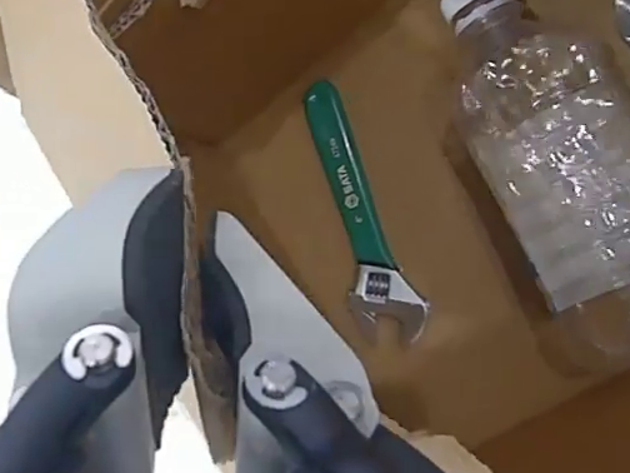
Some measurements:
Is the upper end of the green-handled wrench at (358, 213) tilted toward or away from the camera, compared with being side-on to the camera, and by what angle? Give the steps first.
Ends: upper (315, 82); lower (401, 346)
Axis, lower to upper (right, down, forward): (-0.29, -0.95, 0.08)
Result: Away from the camera by 6°
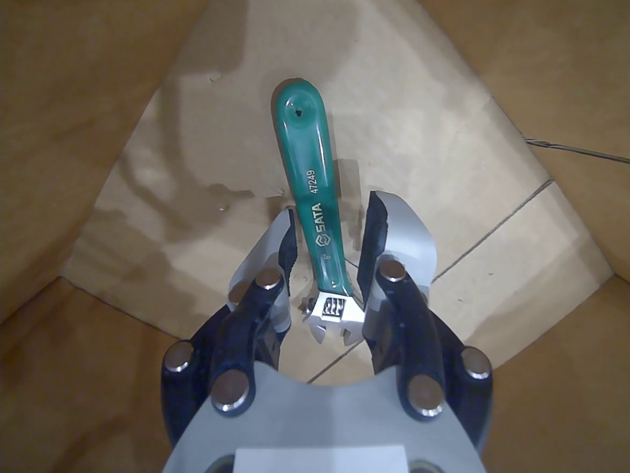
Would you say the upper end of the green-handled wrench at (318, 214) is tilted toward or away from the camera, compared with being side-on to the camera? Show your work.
Ends: upper (291, 81); lower (343, 345)
Axis, lower to upper (right, down, forward): (-0.19, -0.86, -0.47)
Result: Toward the camera
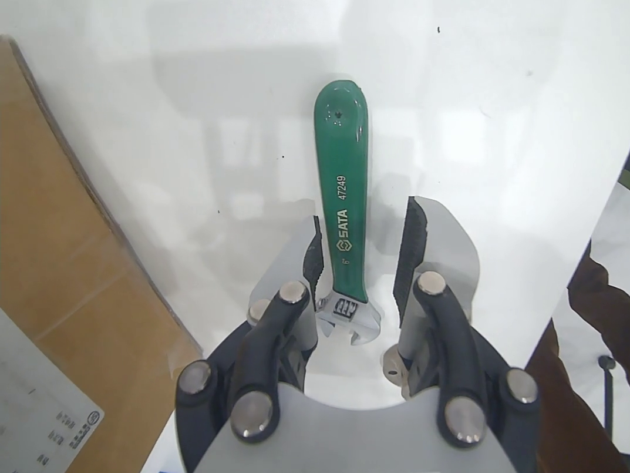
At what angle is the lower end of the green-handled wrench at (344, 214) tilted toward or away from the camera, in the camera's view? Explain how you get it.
Ends: lower (349, 345); upper (339, 80)
Axis, upper to lower (right, down, forward): (0.09, 0.81, 0.57)
Result: Away from the camera by 39°
